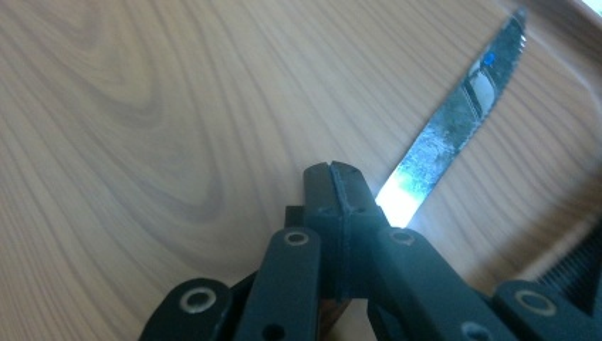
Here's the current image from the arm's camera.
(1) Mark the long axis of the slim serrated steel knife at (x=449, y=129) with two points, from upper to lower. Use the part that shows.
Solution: (x=533, y=13) and (x=384, y=220)
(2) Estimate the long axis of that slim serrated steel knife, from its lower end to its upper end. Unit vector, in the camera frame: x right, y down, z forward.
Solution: x=0.60, y=-0.80, z=0.06
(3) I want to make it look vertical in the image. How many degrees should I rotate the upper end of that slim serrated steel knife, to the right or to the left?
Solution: Turn it 36 degrees to the left.
